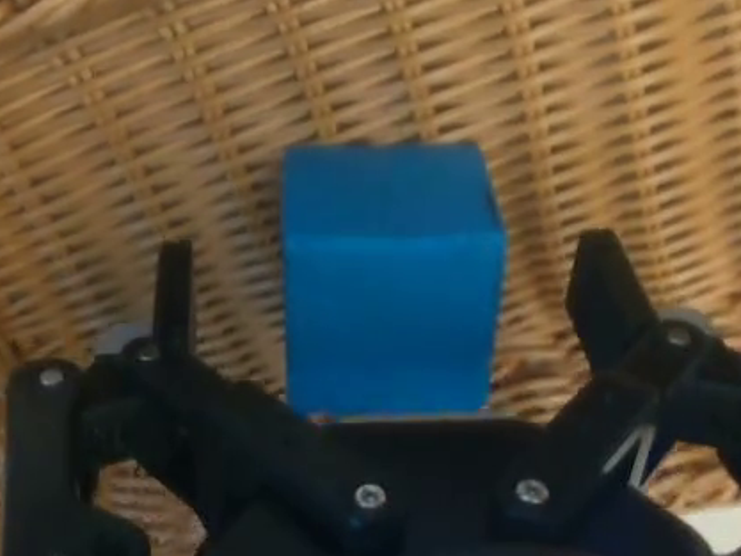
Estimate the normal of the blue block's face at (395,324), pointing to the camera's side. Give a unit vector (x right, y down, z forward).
x=0.01, y=0.54, z=-0.84
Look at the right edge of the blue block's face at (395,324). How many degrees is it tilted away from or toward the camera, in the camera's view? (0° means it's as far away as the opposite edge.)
2° away
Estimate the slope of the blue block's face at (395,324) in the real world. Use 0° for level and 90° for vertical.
3°
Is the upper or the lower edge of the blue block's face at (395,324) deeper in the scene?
Lower
